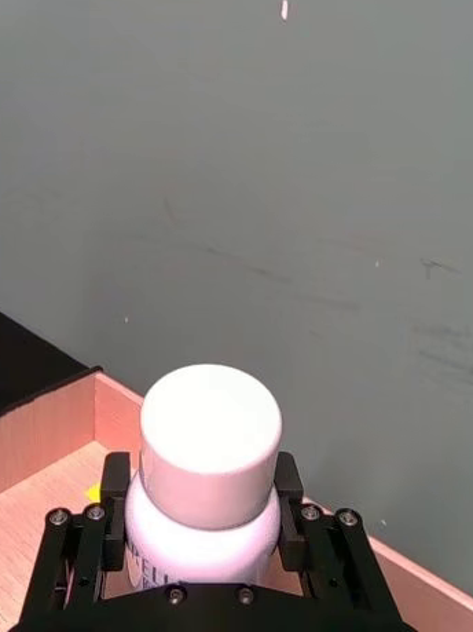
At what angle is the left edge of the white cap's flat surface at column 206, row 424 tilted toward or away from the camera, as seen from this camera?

toward the camera by 2°

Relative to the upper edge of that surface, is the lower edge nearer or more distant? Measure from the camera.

nearer

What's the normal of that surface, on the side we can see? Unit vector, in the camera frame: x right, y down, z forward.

x=0.05, y=-0.79, z=-0.61

